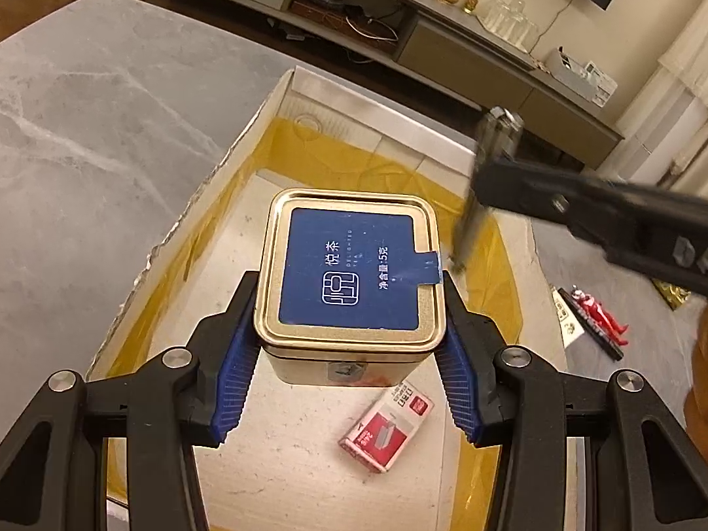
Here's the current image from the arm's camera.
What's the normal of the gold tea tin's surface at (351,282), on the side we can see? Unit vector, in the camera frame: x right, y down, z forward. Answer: x=0.09, y=-0.44, z=-0.90
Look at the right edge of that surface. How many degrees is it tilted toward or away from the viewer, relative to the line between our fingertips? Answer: Away by 3°
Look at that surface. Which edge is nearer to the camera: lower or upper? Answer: Lower
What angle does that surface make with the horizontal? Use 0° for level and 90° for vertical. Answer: 22°
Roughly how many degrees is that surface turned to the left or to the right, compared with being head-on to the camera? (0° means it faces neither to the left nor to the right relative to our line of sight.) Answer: Right by 5°
